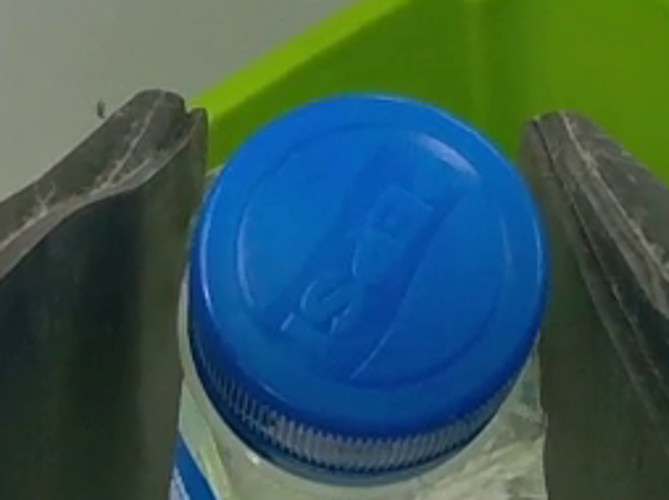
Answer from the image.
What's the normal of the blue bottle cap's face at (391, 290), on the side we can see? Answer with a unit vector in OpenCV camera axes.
x=0.00, y=-0.22, z=-0.98

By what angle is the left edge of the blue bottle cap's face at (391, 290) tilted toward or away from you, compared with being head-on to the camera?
toward me by 3°

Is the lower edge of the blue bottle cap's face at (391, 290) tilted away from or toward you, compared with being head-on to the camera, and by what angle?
toward me by 11°

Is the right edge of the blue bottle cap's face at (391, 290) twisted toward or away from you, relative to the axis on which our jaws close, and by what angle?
away from me by 2°

